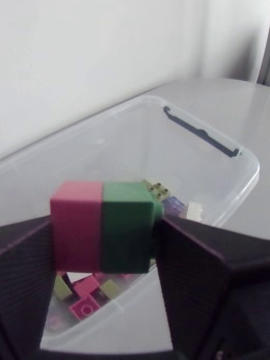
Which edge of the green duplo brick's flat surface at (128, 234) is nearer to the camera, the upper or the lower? Upper.
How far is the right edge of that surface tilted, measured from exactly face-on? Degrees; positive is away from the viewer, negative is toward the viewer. 4
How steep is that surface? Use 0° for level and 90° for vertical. 52°.
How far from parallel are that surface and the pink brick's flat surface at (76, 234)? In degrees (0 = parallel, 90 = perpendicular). 2°.
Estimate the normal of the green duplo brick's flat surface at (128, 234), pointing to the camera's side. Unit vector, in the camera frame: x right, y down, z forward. x=0.09, y=0.20, z=-0.98
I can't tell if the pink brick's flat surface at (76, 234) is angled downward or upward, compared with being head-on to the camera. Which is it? Down.
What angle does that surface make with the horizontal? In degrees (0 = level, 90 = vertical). 52°.
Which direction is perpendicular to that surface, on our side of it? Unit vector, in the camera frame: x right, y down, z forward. x=0.12, y=0.20, z=-0.97
